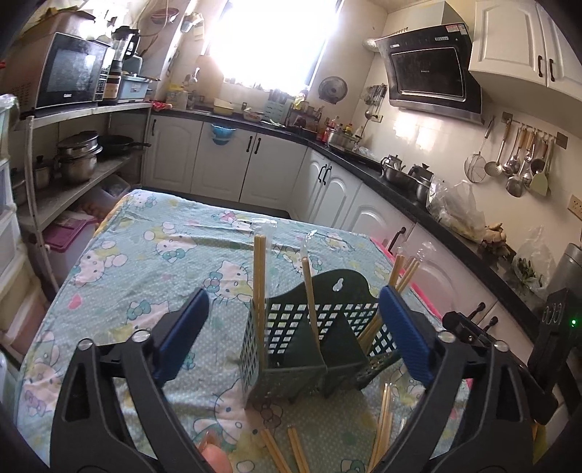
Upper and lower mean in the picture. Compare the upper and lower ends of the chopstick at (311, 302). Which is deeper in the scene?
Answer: Lower.
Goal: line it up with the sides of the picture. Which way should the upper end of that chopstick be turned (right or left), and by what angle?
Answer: Turn it 8° right.
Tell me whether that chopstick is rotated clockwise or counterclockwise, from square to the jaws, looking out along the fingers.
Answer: Counterclockwise.
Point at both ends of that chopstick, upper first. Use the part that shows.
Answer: (304, 256) and (317, 347)
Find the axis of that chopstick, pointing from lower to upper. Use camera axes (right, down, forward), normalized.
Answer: (-0.16, -0.96, -0.23)
